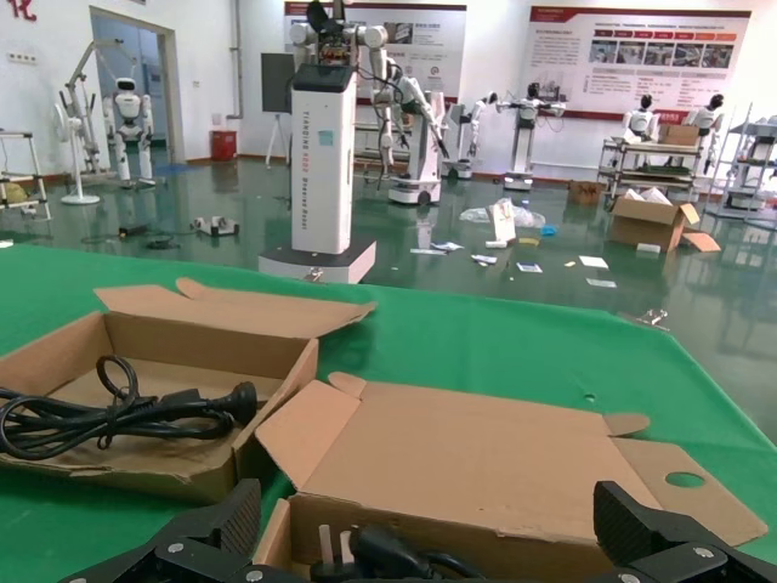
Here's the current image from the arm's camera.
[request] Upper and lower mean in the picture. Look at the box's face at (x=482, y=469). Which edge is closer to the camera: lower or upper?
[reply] the lower edge
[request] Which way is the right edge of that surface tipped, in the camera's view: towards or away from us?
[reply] away from us
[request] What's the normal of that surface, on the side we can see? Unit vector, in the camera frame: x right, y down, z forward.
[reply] (0.08, -0.99, -0.15)
